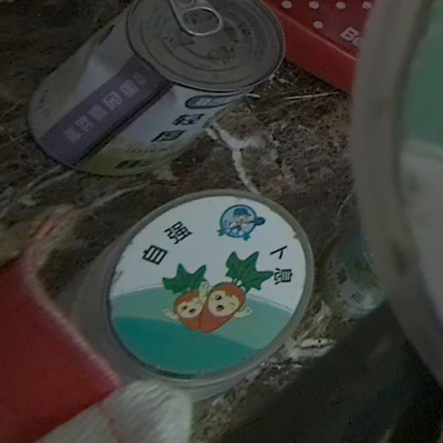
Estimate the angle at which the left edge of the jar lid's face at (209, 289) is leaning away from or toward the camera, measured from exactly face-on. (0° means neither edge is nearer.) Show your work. Normal (right, down, forward): (0.44, -0.41, -0.80)
Result: toward by 28 degrees
